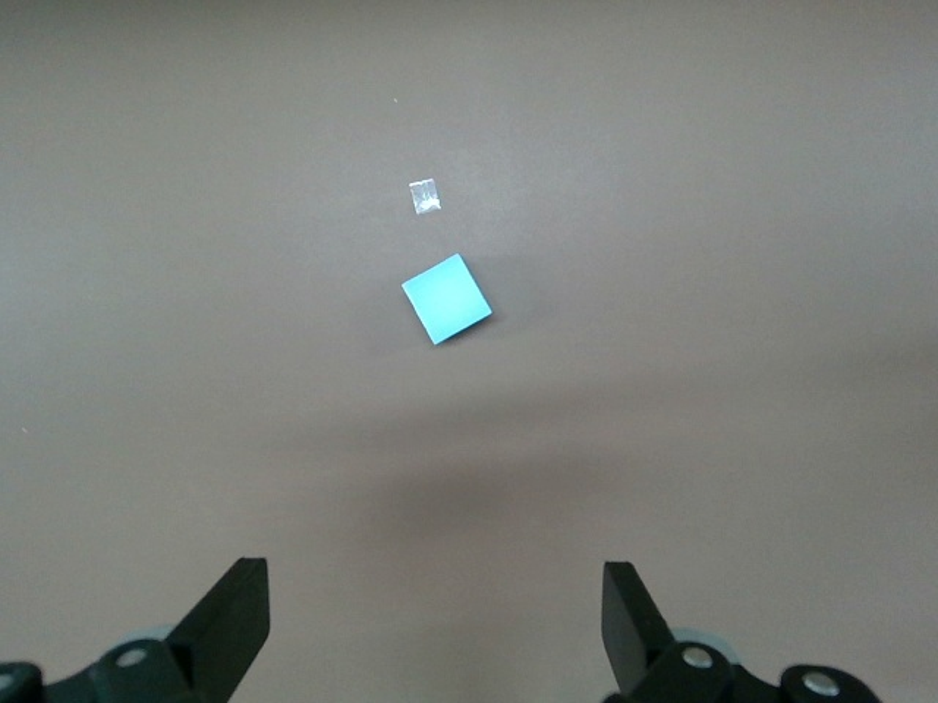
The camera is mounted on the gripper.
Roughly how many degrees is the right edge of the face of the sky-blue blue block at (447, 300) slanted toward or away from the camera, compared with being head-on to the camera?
toward by 4°
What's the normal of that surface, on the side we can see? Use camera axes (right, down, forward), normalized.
[-0.04, 0.02, -1.00]
